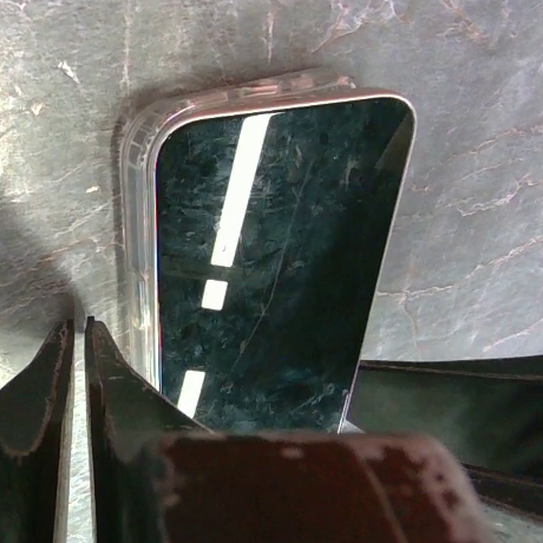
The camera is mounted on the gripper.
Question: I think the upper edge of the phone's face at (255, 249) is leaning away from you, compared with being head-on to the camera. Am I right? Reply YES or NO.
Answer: NO

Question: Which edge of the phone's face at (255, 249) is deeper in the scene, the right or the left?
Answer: Right.

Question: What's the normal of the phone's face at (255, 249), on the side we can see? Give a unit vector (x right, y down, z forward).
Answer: (0.53, 0.43, -0.73)

